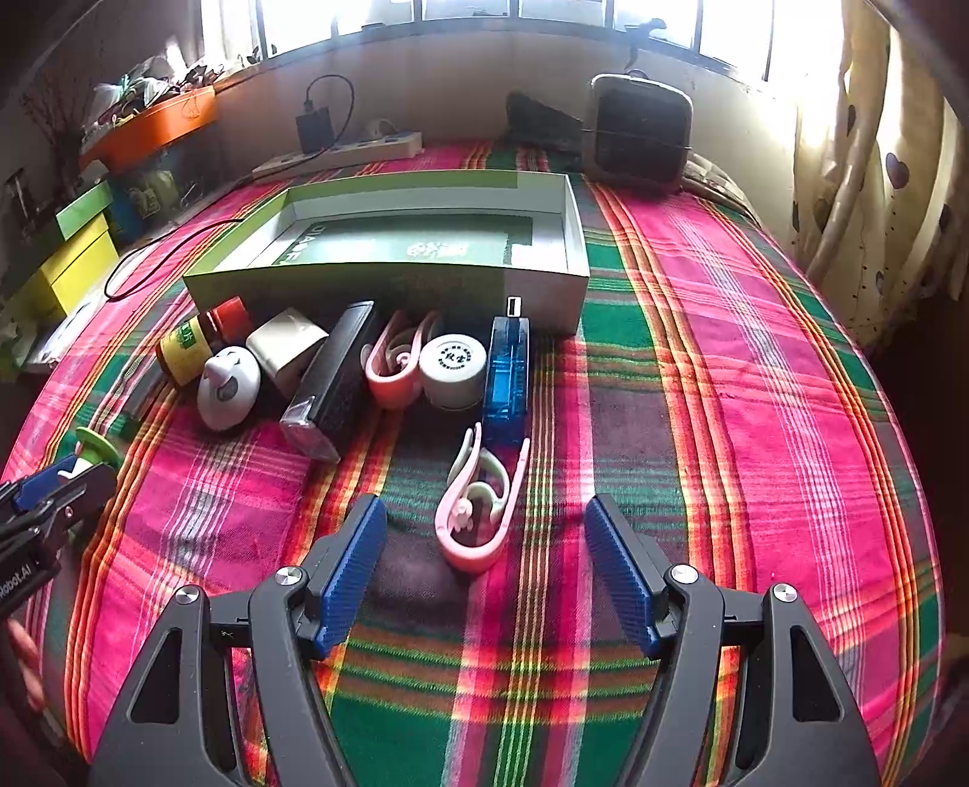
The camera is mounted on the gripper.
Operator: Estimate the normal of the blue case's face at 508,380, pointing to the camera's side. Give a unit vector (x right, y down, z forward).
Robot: x=-0.03, y=-0.59, z=-0.81
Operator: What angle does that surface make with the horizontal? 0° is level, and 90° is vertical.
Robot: 4°
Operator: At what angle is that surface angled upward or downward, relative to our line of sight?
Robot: 38° up
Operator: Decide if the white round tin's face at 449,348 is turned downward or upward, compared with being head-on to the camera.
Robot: up
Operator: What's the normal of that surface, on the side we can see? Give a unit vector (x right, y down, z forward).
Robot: x=-0.01, y=-0.62, z=-0.78
